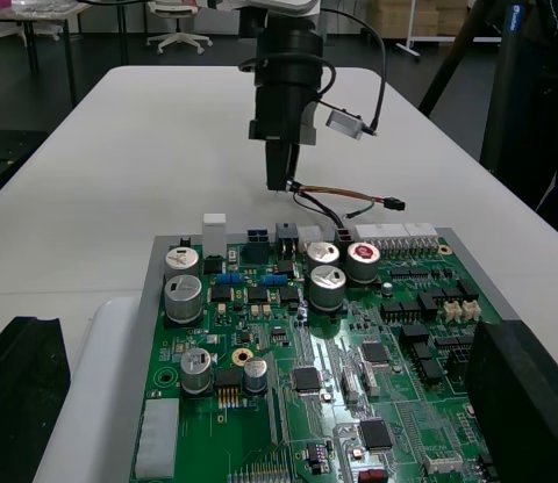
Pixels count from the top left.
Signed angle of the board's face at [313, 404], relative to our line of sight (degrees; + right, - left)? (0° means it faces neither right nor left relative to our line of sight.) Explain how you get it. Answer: Normal (right, down, forward): x=0.04, y=-0.80, z=-0.60
Result: 6
